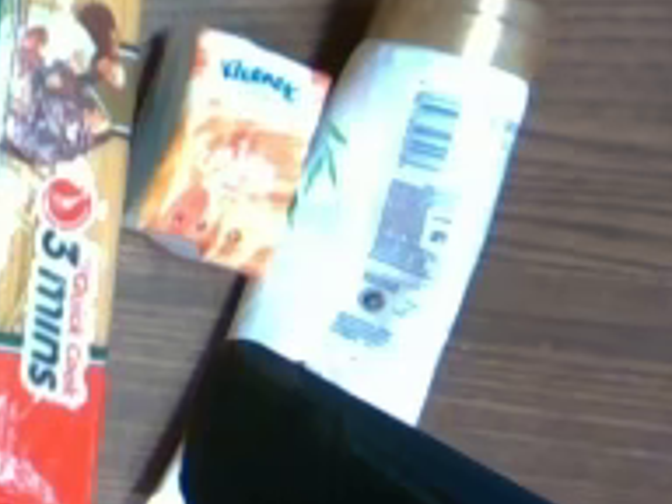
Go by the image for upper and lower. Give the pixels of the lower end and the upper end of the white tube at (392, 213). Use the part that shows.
(335, 394) and (448, 31)
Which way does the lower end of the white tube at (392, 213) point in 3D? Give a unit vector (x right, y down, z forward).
[-0.30, 0.95, 0.08]
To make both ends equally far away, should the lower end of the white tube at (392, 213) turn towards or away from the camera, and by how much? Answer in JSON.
{"turn": "towards", "degrees": 2}
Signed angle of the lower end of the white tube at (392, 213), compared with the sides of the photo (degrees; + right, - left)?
-17
